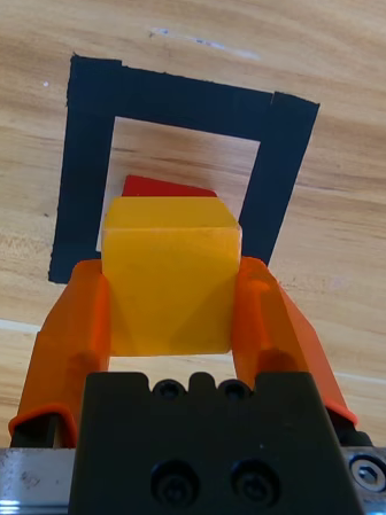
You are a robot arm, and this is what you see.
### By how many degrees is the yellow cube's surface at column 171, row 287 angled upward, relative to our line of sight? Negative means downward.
-25

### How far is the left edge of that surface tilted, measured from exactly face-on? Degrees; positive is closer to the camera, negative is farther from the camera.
3

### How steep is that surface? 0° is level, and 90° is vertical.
3°

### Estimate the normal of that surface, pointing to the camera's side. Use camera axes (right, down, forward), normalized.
x=0.09, y=0.37, z=-0.93

